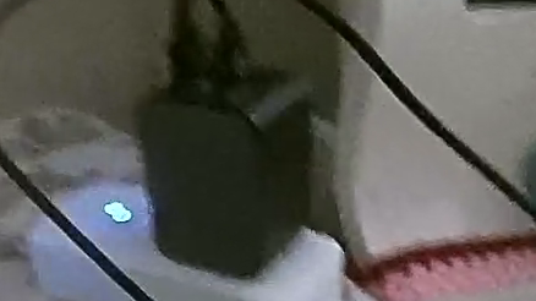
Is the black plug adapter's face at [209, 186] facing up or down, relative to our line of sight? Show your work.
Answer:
Normal (right, down, forward): [-0.39, 0.44, -0.81]
Result: Down.
